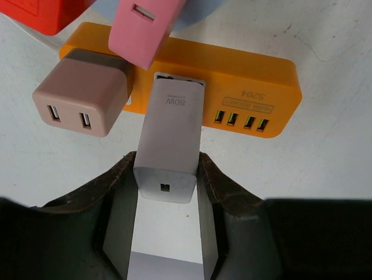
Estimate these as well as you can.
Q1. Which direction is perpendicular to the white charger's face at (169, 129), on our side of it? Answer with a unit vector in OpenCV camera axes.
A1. [0.06, -0.51, -0.86]

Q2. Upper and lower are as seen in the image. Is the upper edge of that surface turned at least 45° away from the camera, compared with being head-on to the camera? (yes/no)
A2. No

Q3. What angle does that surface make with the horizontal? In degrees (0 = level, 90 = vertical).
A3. 81°

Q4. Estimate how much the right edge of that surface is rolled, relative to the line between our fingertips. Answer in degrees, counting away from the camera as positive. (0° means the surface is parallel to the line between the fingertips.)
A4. 2

